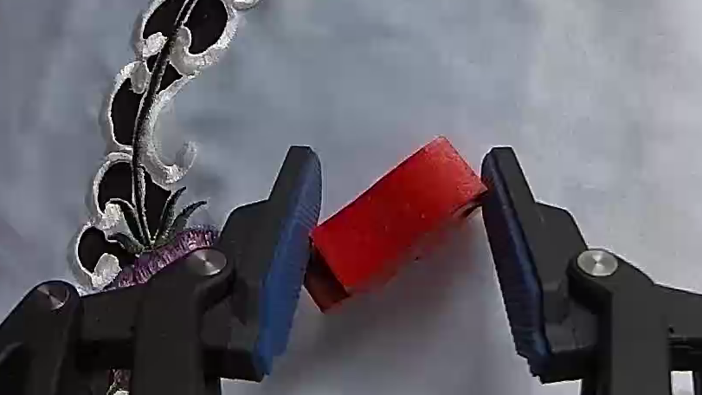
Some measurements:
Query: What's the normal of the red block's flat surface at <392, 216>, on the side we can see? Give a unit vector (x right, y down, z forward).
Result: [-0.15, -0.03, -0.99]
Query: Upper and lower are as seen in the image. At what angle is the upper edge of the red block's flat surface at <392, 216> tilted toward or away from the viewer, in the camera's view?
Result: 0°
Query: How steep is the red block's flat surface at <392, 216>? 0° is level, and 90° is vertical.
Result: 9°
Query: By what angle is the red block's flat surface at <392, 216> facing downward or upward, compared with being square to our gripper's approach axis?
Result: up by 36°
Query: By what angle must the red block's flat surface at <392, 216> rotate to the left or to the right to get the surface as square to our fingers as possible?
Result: turn it right by 5°
